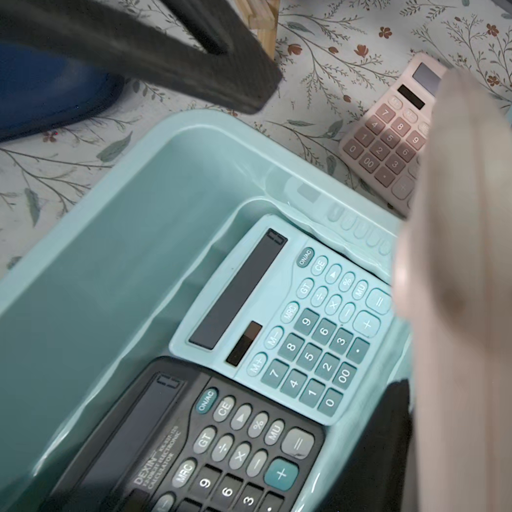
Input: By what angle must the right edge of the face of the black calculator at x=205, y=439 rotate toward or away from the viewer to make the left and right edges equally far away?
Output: Turn it 15 degrees away from the viewer
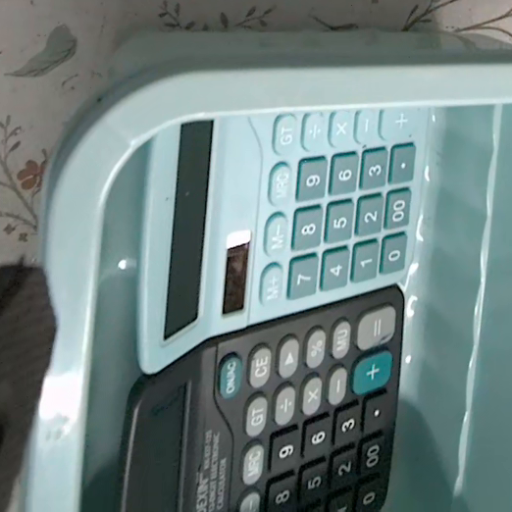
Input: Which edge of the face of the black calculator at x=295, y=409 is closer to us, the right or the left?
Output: The left edge
